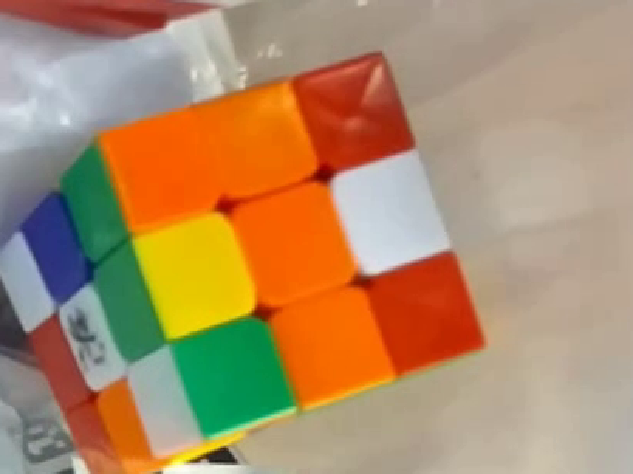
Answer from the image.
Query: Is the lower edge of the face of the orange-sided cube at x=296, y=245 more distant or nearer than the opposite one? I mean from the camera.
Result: Nearer.
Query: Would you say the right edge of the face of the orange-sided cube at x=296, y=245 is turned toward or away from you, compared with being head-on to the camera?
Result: Away from me.
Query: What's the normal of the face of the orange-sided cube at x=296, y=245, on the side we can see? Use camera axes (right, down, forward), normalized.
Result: (0.45, -0.31, -0.84)
